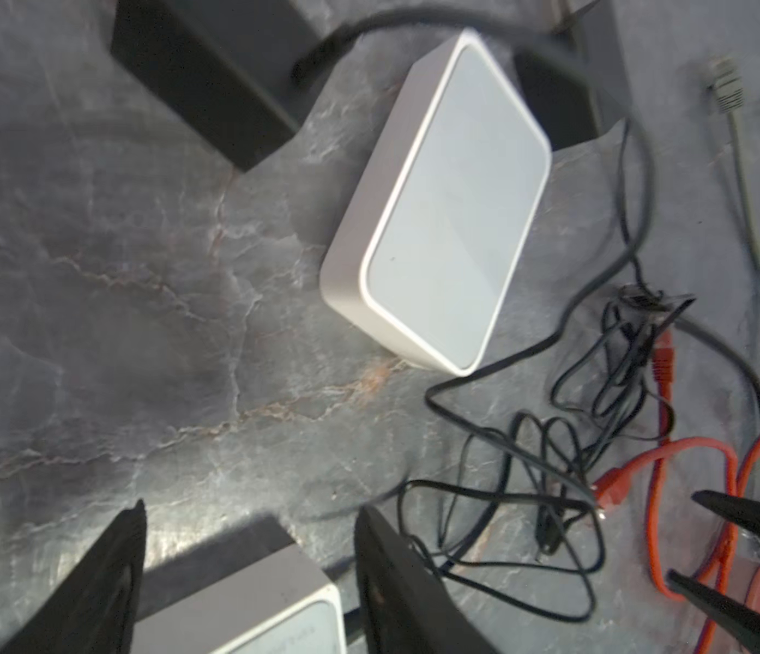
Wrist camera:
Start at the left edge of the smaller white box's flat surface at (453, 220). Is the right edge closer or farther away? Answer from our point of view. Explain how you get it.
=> Normal (right, down, forward): (0.70, 0.07, -0.71)
Result: Farther away
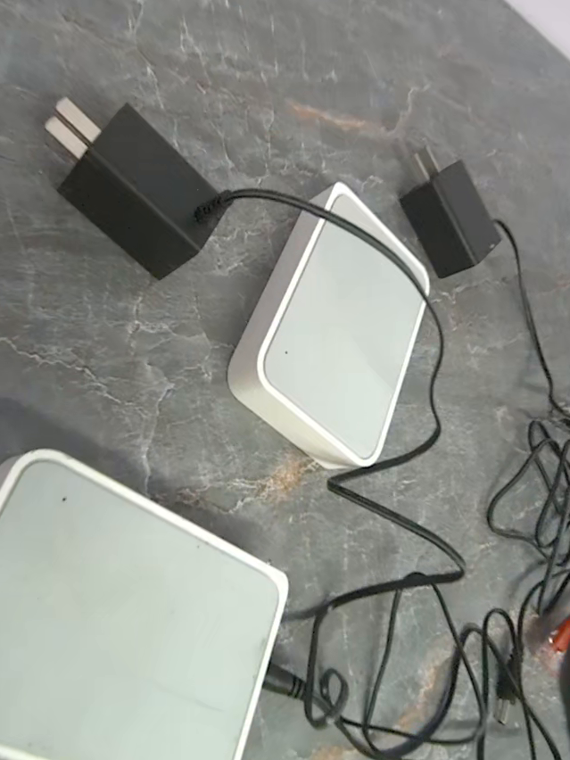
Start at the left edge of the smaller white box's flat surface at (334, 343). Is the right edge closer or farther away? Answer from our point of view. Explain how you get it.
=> Normal (right, down, forward): (0.59, -0.16, -0.79)
Result: Farther away
